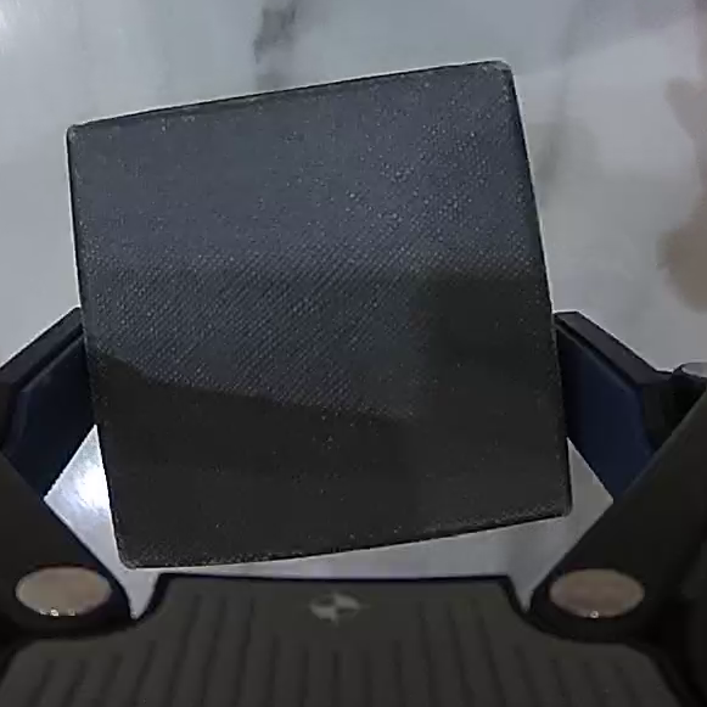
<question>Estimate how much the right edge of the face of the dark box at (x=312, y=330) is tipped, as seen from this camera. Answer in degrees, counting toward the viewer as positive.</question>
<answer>3</answer>
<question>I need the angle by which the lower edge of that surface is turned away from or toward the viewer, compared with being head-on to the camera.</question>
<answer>3° away</answer>
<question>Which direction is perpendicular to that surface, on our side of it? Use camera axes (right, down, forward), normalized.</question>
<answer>x=0.00, y=0.08, z=-1.00</answer>
